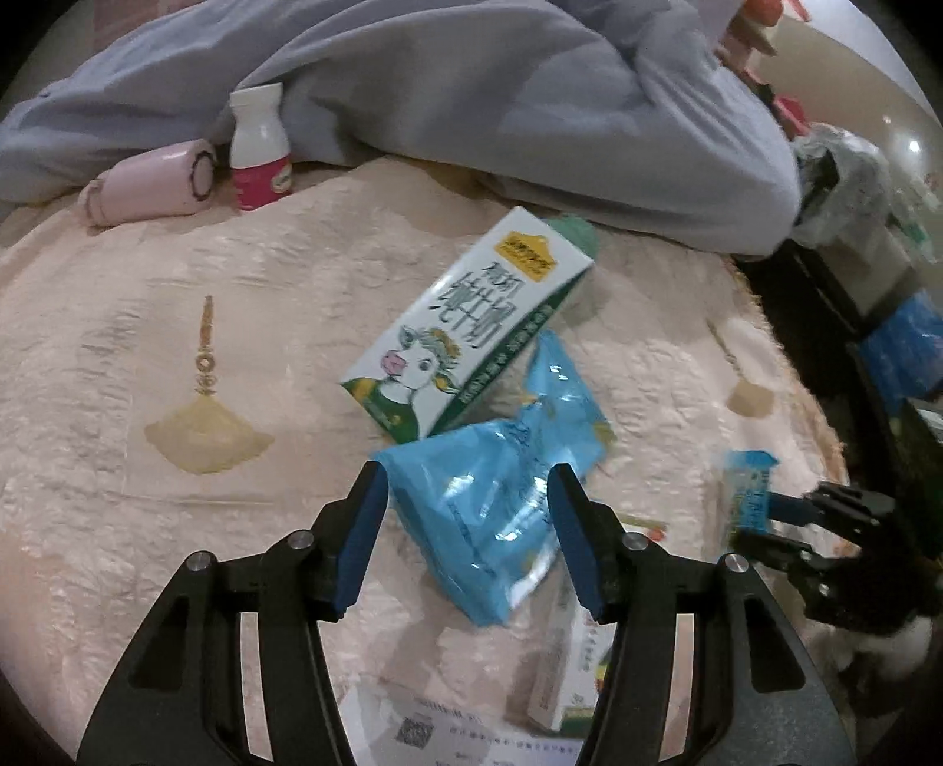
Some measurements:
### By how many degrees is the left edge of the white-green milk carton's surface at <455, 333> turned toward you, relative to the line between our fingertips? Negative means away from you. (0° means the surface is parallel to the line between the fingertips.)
-2

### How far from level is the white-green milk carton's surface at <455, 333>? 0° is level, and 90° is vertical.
28°

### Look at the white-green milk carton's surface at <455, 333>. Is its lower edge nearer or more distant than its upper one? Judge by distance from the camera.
Nearer

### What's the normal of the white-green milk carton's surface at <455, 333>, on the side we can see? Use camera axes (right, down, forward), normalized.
(-0.01, -0.15, -0.99)

